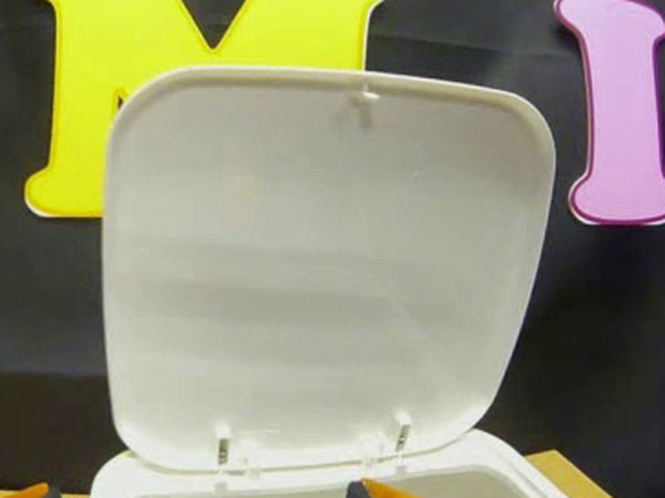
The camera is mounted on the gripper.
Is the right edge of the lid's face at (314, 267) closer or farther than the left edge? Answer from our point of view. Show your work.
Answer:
Normal (right, down, forward): (0.24, 0.32, -0.92)
Result: farther
